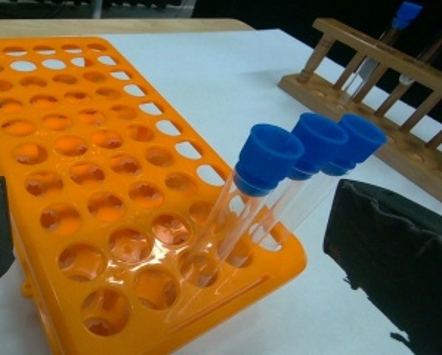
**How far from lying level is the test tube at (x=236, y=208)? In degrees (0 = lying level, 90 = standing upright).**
85 degrees

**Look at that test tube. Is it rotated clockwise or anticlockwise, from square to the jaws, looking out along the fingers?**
Clockwise

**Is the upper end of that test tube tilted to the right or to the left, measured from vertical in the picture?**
To the right

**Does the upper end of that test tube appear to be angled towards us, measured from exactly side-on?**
Yes

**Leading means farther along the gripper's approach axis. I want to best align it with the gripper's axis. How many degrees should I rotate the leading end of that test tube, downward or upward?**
Turn it upward by 59 degrees

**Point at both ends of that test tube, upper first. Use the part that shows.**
(x=285, y=130) and (x=189, y=283)

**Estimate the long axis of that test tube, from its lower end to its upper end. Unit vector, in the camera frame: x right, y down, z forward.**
x=0.32, y=-0.66, z=-0.68

